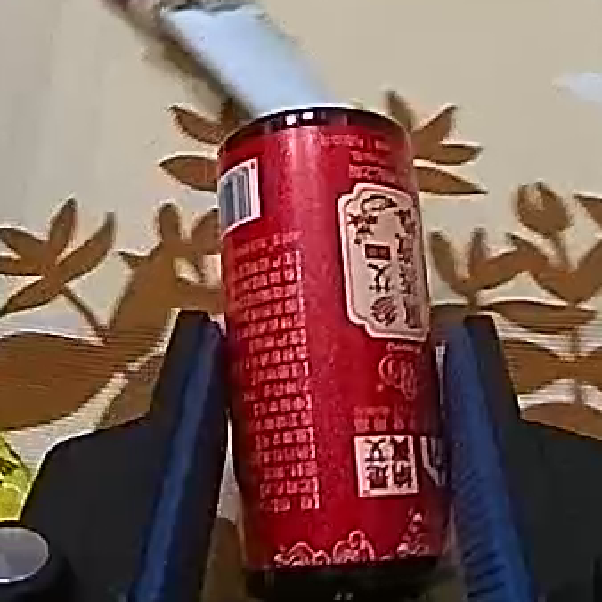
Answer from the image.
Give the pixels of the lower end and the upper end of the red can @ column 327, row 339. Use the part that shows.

column 340, row 569 and column 316, row 107

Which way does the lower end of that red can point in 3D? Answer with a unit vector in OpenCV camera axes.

(0.04, 0.98, -0.18)

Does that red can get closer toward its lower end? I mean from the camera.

Yes.

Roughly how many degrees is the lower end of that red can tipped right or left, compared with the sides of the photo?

3° right.

